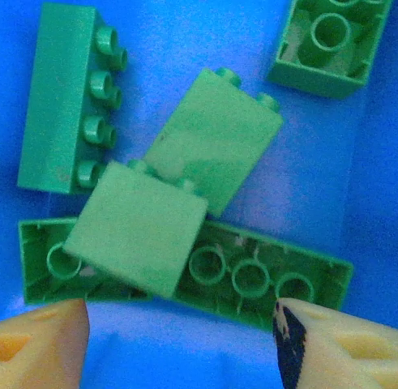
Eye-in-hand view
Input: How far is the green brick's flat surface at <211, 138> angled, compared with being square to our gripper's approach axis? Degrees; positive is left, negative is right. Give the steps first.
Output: Normal (right, down, forward): (0.05, 0.05, -1.00)
Fingers: (-0.06, -0.44, 0.90)
Result: 1
